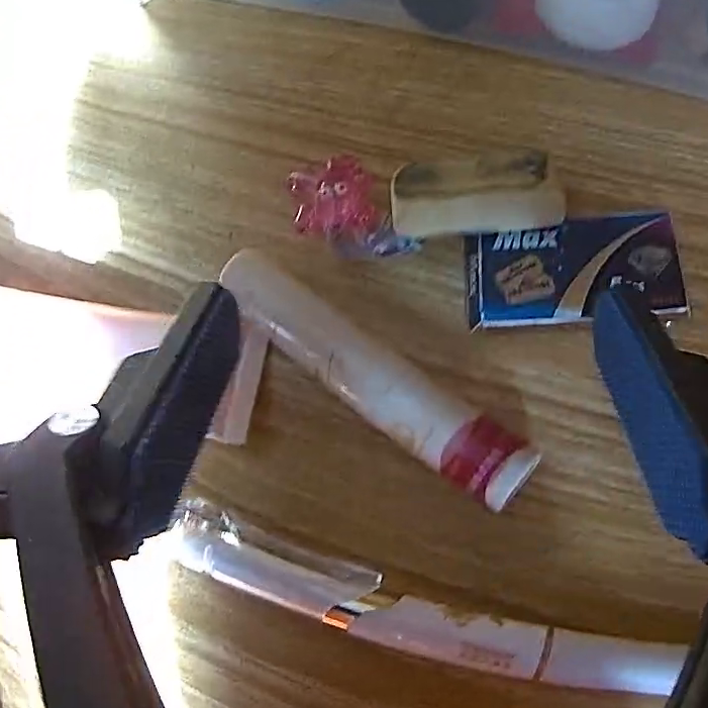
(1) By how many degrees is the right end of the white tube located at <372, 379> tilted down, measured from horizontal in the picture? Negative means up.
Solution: 39
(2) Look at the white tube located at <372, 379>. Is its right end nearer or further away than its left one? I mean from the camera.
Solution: Nearer.
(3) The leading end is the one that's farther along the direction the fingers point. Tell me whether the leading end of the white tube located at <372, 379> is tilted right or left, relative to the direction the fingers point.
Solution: Left.
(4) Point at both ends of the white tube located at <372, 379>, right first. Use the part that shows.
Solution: <520, 489> and <231, 259>
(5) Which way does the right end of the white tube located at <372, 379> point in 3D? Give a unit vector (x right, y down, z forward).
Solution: (0.70, 0.58, -0.42)
